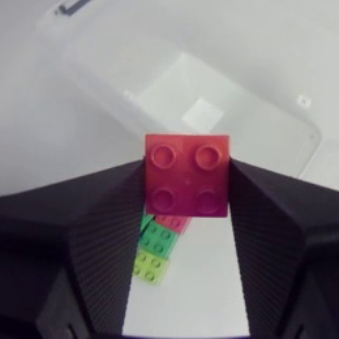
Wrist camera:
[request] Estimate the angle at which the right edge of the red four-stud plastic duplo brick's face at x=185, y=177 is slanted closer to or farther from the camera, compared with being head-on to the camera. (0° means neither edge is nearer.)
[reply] Closer by 3 deg
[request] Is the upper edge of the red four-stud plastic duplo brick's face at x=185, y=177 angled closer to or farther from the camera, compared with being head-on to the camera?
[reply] Closer
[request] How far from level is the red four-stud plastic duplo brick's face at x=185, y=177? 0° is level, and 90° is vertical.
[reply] 26 deg
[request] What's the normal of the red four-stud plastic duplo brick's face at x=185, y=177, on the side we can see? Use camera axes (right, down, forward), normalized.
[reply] (-0.11, 0.14, -0.98)
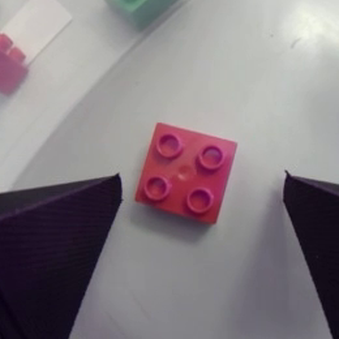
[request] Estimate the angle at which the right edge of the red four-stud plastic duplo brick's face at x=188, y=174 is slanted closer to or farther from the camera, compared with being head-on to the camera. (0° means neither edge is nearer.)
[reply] Closer by 6 deg
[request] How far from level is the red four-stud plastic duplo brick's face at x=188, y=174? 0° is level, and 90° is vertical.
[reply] 1 deg
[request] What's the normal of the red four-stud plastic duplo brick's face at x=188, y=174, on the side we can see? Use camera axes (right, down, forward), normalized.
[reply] (-0.17, -0.03, -0.98)
